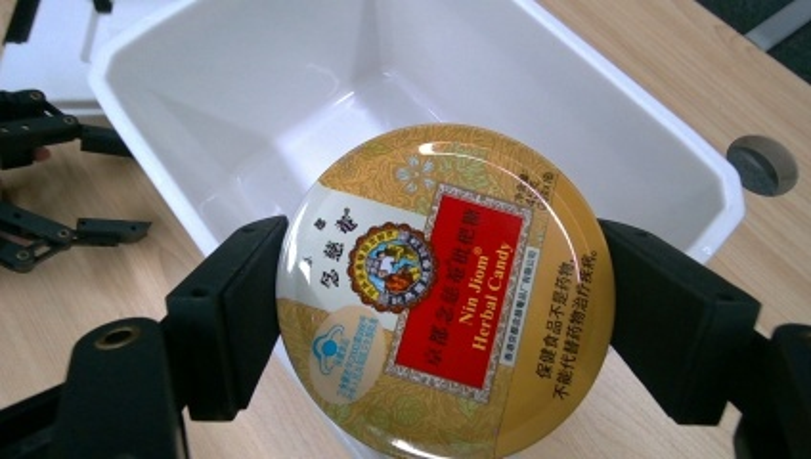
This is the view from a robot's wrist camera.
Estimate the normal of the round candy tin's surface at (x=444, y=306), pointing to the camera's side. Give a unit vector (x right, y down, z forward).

x=0.00, y=-0.13, z=-0.99

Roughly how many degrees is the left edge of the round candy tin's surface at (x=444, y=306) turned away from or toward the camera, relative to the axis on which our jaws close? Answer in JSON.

{"direction": "none", "degrees": 0}

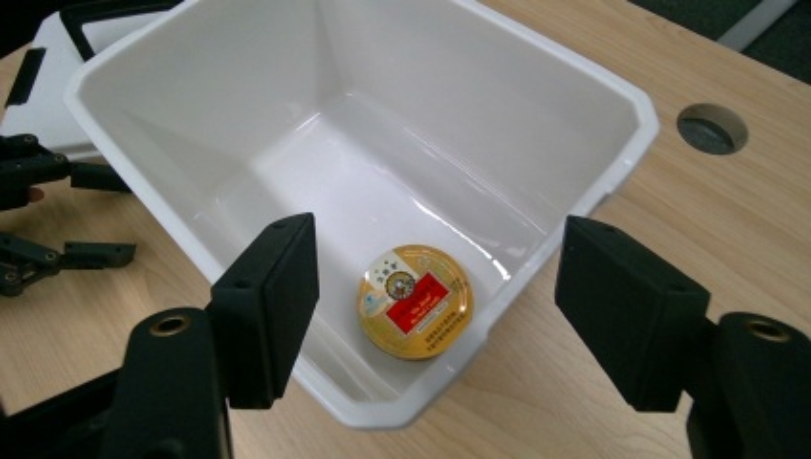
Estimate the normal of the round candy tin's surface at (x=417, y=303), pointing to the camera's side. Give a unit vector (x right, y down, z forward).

x=-0.09, y=-0.40, z=-0.91

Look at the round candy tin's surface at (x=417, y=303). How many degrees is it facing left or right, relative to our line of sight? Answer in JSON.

{"direction": "left", "degrees": 4}

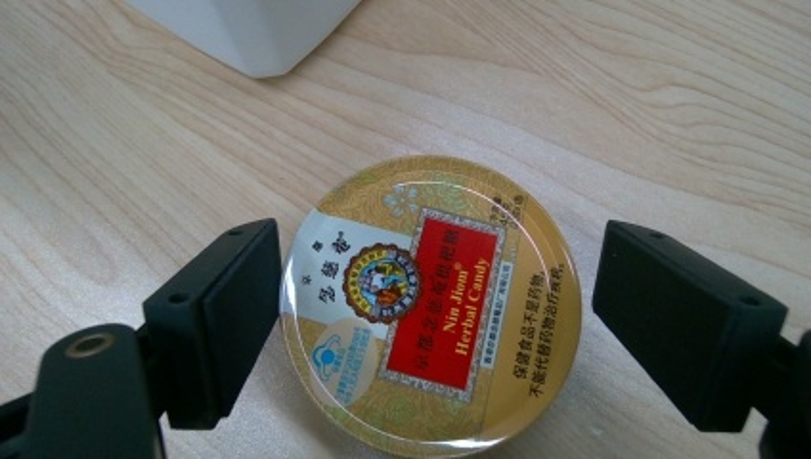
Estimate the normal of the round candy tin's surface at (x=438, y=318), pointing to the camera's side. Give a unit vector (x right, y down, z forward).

x=0.02, y=-0.27, z=-0.96

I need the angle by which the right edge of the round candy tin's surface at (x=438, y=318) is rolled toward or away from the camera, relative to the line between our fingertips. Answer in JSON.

{"direction": "away", "degrees": 1}

